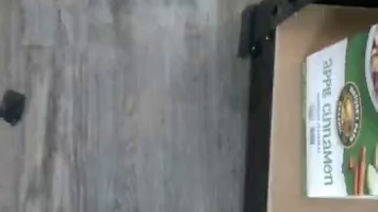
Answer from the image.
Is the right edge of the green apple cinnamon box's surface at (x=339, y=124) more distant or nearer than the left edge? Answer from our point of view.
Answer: nearer
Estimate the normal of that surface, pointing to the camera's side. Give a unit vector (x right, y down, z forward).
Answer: [-0.97, 0.00, -0.26]
